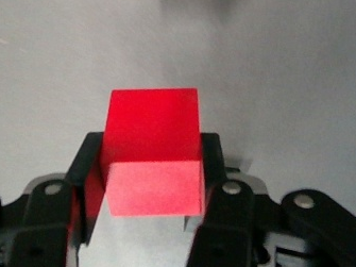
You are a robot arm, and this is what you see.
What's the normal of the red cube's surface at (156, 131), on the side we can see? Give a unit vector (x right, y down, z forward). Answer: (-0.03, -0.63, -0.77)
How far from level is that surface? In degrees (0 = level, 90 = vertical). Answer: 87°
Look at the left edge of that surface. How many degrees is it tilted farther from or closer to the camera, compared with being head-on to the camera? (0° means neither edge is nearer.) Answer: 5° farther
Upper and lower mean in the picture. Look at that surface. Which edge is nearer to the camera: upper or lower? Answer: lower
